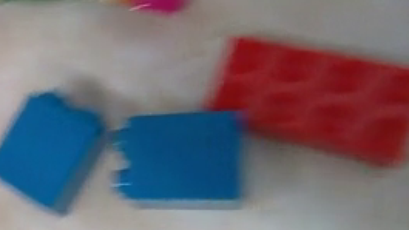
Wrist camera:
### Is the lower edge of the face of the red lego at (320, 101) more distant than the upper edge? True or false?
False.

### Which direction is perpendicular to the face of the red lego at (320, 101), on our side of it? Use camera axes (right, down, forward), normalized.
[-0.02, -0.22, -0.97]

